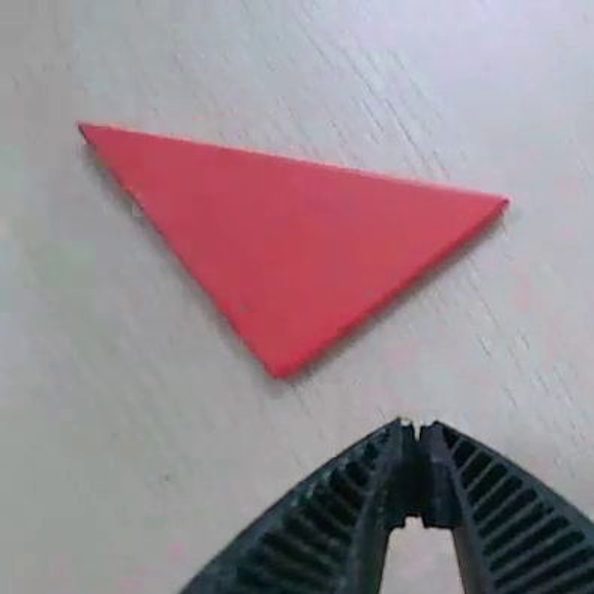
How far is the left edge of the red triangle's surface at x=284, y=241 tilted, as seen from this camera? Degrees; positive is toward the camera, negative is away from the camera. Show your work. Normal (right, down, forward): x=-0.12, y=-0.12, z=-0.99
Result: -8
